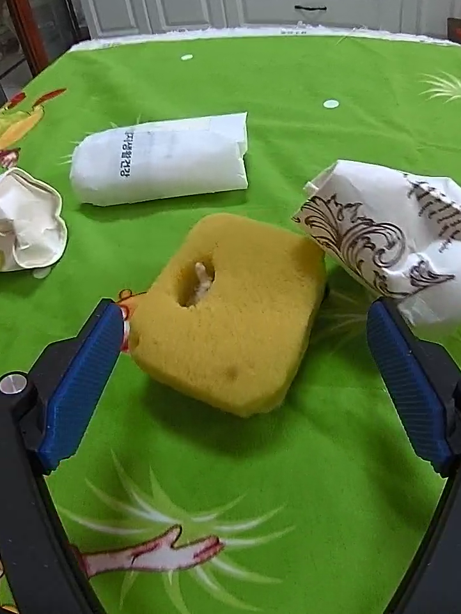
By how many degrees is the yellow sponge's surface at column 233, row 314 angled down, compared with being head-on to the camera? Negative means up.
-27

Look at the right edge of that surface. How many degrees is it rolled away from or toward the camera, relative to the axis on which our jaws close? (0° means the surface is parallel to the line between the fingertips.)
3 degrees toward the camera

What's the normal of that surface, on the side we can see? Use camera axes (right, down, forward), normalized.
x=-0.08, y=-0.46, z=-0.88

